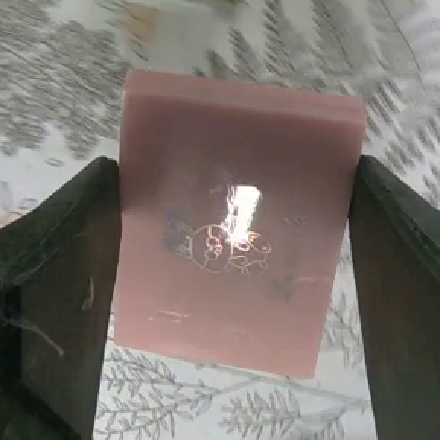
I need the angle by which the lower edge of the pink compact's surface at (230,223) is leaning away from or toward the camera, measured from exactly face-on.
Away from the camera by 32°.
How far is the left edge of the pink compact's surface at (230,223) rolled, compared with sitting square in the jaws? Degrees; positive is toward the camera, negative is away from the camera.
-8
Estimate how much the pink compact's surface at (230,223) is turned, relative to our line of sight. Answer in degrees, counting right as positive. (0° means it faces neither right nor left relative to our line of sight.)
-11
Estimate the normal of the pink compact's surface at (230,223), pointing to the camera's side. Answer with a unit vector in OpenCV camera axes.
[-0.17, 0.52, -0.84]
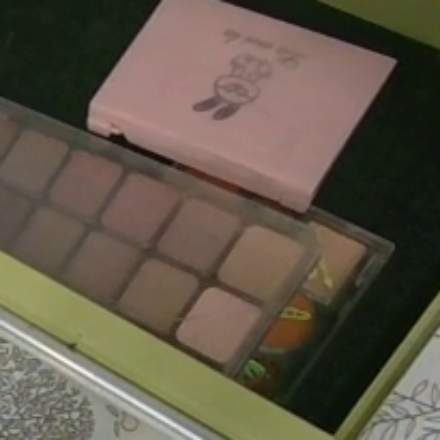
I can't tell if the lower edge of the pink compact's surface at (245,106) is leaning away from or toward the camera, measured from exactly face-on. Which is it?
Toward the camera.
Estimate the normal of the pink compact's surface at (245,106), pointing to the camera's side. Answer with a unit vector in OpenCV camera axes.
[0.12, -0.55, -0.83]
